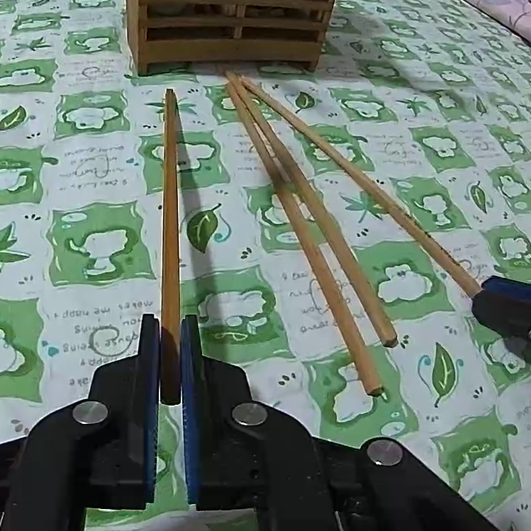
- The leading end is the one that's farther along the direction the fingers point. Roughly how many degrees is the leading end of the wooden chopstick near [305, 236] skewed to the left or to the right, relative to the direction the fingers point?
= 14° left.
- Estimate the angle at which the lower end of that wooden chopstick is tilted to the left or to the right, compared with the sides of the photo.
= 26° right.
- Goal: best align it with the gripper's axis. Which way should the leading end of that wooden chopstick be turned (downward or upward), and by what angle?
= Turn it 35° down.
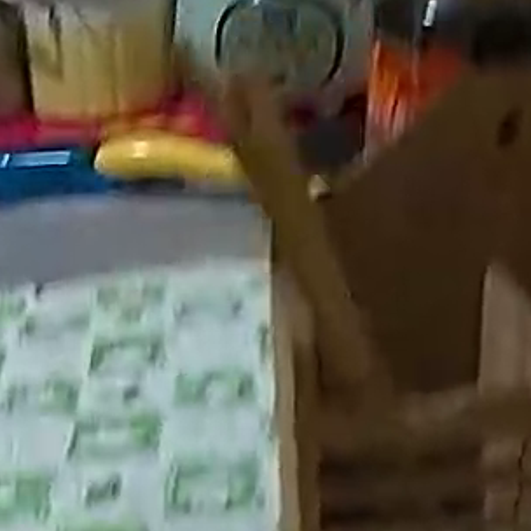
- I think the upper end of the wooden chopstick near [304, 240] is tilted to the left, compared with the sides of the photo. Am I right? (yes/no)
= Yes.
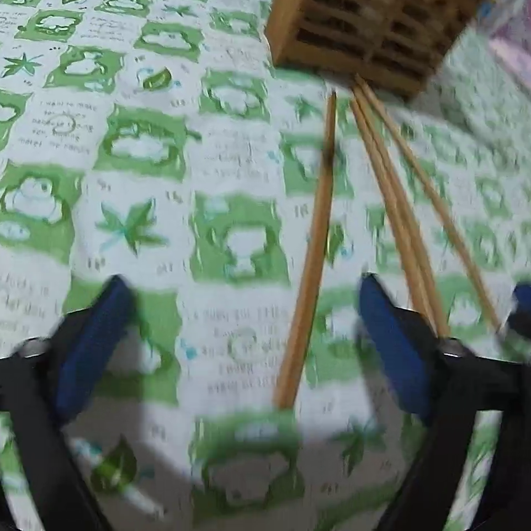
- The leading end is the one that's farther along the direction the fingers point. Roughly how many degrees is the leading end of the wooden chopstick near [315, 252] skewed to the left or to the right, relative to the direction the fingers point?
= 17° right.
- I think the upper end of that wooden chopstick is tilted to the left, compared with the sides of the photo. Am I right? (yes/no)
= No.
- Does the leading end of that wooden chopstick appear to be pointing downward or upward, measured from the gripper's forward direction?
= Up.
